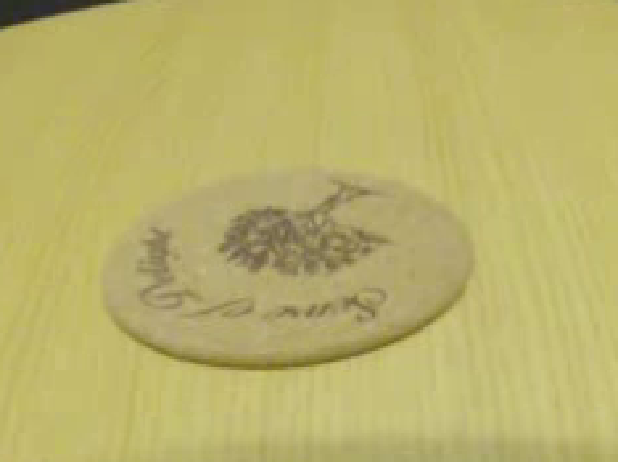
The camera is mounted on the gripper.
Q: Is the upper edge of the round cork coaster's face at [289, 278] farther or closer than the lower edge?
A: farther
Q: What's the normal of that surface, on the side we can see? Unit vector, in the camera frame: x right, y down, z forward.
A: [-0.07, -0.81, -0.58]
